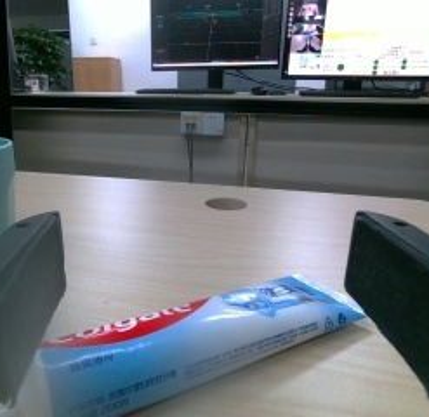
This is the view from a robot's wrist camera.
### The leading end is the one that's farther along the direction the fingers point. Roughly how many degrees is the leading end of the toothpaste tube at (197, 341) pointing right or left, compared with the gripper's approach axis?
57° right.

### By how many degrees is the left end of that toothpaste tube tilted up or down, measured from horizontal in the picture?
20° down.

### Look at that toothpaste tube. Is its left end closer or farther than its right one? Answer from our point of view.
Closer.

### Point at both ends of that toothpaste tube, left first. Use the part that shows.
(36, 398) and (350, 285)

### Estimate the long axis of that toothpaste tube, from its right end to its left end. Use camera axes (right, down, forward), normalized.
[-0.77, 0.10, -0.63]

